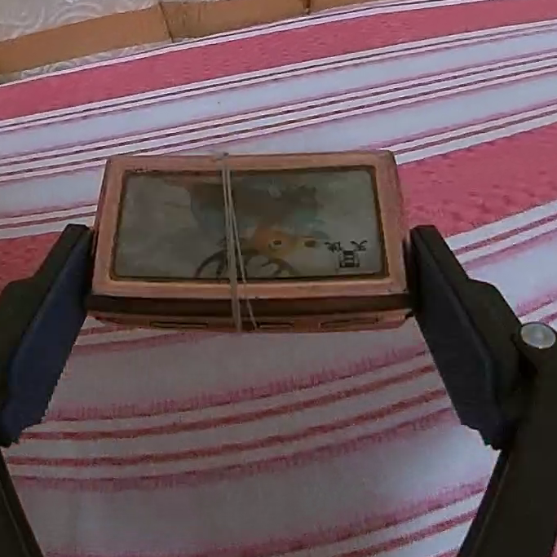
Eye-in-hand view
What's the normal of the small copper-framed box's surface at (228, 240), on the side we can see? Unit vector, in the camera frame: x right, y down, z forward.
(0.00, -0.32, -0.95)
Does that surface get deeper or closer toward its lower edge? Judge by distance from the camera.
closer
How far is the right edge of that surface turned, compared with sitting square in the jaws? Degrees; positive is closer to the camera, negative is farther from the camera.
3
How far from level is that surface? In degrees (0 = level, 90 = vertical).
20 deg
